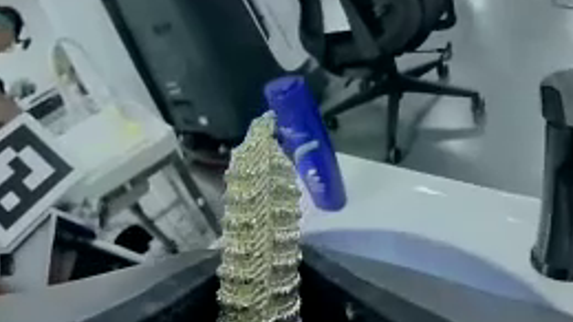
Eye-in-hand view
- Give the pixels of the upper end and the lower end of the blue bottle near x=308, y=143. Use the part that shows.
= x=282, y=76 and x=335, y=212
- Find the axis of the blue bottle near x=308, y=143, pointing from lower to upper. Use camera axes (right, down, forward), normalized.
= x=-0.34, y=-0.78, z=-0.53
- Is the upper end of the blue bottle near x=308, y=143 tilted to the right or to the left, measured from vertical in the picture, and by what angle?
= left by 21 deg
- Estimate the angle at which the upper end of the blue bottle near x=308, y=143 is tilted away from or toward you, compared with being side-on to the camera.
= toward by 32 deg
